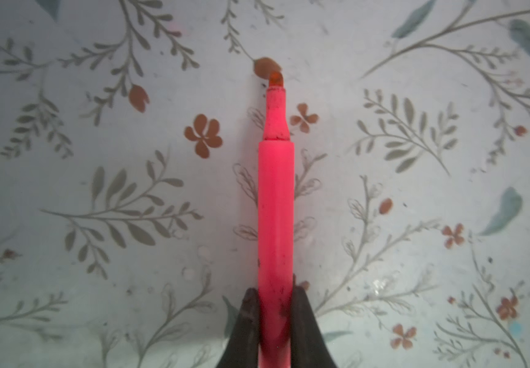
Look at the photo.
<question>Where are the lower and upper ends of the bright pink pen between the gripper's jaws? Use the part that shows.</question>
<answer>x=273, y=367 and x=276, y=71</answer>
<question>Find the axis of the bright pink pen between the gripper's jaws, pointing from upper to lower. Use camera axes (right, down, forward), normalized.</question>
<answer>x=-0.01, y=1.00, z=0.05</answer>
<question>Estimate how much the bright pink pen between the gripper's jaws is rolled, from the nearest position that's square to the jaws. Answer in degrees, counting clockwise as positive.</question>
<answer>1</answer>
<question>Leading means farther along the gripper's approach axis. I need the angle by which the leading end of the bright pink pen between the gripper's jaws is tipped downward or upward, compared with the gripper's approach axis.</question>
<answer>66 deg up.</answer>
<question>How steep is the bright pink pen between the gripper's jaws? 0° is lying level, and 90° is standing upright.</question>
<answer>3 deg.</answer>
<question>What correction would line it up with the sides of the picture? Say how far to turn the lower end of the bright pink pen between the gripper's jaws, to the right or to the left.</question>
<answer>Turn it 1 deg right.</answer>
